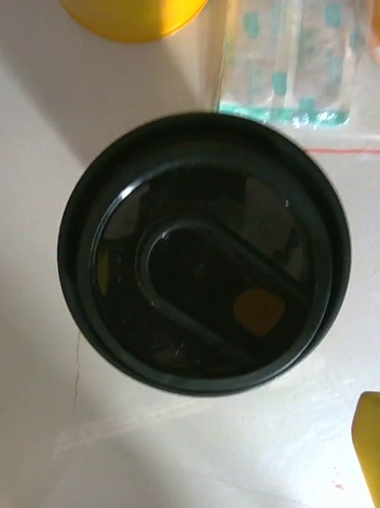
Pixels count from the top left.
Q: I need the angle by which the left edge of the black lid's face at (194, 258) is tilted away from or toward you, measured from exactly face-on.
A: toward me by 1°
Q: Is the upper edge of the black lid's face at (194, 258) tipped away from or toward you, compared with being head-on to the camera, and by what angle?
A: toward me by 12°
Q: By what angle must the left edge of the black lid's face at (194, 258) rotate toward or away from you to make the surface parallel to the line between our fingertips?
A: turn it toward me by 4°
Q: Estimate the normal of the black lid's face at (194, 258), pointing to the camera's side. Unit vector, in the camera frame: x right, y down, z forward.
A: [0.01, 0.20, -0.98]
